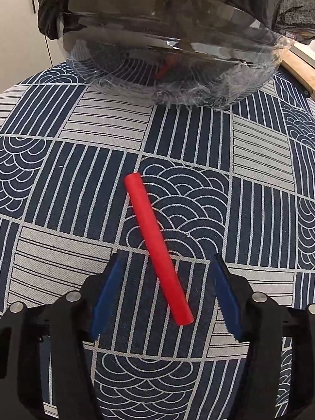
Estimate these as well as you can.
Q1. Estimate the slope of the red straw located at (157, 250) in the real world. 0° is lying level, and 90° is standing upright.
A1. 0°.

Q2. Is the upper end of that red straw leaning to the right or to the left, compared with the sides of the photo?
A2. Left.

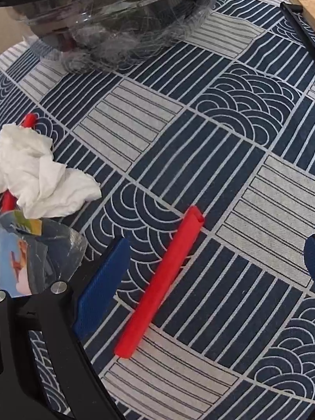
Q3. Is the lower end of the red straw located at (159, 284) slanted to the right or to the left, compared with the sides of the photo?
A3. Left.

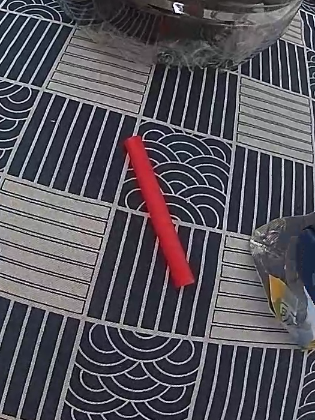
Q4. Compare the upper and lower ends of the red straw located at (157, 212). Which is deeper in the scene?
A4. Upper.

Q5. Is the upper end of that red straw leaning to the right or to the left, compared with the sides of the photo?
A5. Left.

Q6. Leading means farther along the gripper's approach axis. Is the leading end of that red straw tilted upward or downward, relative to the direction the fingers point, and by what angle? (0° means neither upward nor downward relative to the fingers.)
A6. 44° up.

